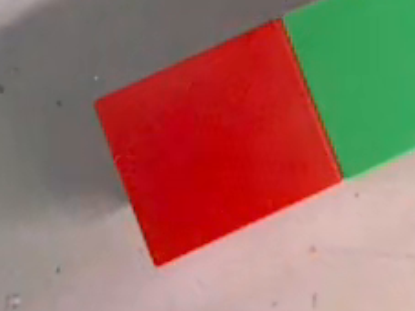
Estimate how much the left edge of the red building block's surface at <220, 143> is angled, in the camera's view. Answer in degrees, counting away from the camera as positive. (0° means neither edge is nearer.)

4

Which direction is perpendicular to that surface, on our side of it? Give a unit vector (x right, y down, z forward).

[-0.08, 0.02, -1.00]

